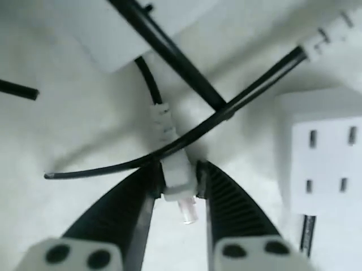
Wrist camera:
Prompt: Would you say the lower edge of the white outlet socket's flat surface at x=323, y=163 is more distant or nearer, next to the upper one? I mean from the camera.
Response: More distant.

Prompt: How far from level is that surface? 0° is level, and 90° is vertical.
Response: 3 deg.

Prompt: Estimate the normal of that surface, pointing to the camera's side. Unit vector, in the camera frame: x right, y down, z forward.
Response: x=-0.08, y=0.49, z=-0.87

